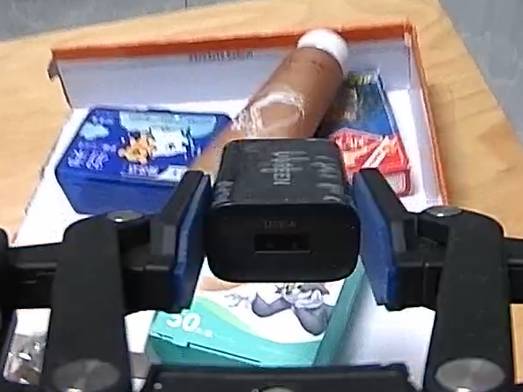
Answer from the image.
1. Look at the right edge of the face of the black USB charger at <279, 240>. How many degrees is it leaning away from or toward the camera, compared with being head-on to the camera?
1 degree toward the camera
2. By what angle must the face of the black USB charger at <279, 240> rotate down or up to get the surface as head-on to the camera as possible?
turn it 31 degrees up
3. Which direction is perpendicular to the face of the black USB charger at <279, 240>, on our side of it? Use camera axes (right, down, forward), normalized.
[-0.04, 0.45, -0.89]
